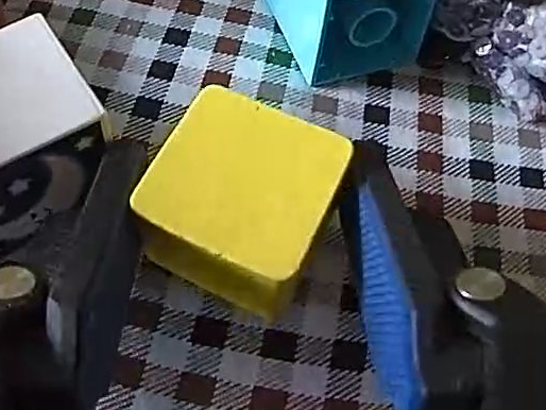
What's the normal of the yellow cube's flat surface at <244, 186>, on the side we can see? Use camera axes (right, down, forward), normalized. x=0.05, y=-0.39, z=-0.92
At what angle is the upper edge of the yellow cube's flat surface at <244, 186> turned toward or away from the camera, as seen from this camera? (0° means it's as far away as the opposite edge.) 25° away
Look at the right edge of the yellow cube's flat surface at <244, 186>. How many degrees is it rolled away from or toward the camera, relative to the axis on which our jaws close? 0°
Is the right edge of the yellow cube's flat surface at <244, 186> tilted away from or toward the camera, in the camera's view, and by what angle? 1° away
